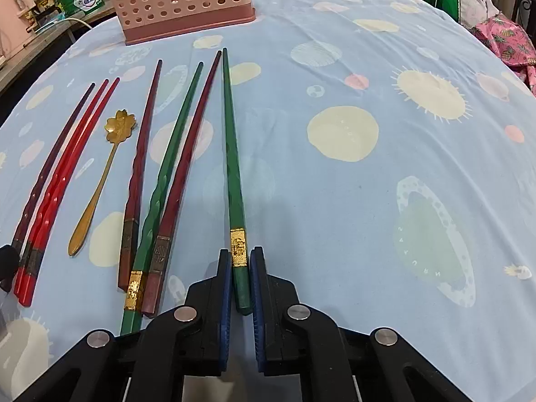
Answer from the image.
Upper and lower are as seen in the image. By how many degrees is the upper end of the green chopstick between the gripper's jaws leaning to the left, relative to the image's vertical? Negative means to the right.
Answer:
4
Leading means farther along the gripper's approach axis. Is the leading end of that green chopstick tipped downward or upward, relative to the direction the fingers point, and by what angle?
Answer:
up by 37 degrees
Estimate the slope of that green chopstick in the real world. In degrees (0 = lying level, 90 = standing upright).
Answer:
1 degree
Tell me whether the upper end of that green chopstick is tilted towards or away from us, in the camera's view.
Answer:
away
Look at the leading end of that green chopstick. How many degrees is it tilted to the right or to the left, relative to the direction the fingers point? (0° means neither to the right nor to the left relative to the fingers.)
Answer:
left by 5 degrees
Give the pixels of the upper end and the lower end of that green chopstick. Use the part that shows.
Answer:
column 224, row 48 and column 244, row 314
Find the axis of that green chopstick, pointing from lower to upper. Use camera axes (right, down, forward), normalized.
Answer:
[-0.13, -0.80, 0.58]
